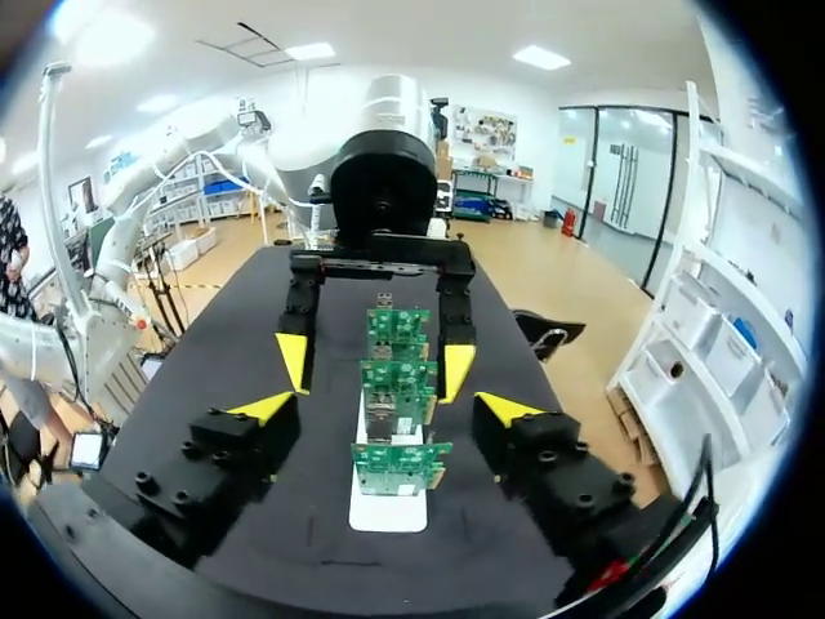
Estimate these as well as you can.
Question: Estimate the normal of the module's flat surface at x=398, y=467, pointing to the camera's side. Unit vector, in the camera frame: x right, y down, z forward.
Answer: x=0.05, y=0.56, z=-0.83

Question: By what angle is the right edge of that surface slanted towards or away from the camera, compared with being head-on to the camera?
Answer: Away from the camera by 1 degree

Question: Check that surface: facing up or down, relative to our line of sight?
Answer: Down

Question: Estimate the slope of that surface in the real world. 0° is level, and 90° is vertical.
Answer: 89 degrees

